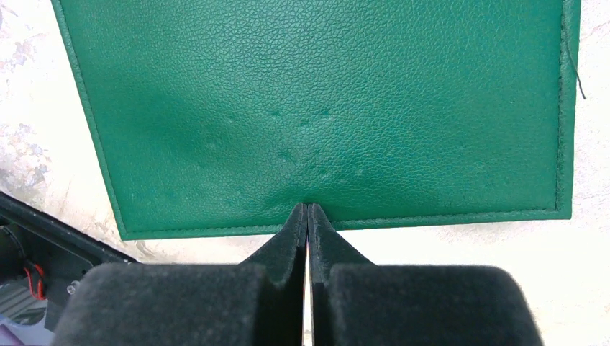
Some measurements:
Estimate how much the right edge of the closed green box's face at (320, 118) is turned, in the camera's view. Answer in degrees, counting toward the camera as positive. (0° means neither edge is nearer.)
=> 9
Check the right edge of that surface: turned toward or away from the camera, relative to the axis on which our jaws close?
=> toward
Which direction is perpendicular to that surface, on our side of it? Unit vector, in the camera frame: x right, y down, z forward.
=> [-0.20, 0.23, -0.95]
